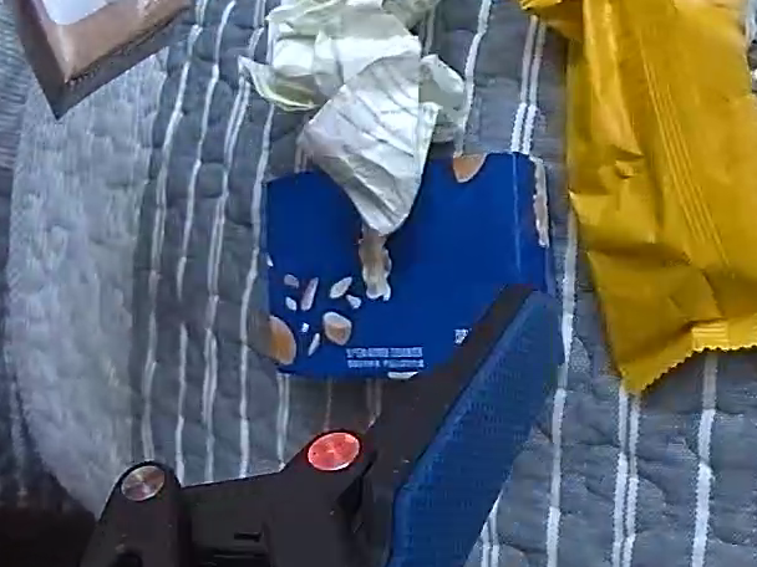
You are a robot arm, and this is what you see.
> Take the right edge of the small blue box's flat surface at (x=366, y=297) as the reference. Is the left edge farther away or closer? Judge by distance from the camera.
farther away
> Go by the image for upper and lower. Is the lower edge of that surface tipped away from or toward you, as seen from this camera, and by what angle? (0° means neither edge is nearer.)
away from me by 2 deg
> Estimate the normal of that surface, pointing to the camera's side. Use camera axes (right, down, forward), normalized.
x=-0.62, y=0.01, z=-0.79
